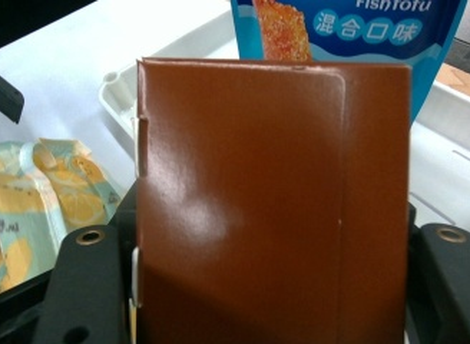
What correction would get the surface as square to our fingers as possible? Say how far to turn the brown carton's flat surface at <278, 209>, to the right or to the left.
Turn it right by 4°

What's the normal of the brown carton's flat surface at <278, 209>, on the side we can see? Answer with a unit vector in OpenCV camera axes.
(-0.06, 0.05, -1.00)

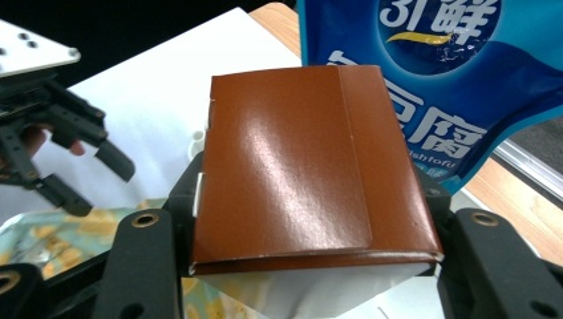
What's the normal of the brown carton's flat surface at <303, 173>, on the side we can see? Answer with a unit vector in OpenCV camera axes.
(-0.03, -0.53, -0.85)

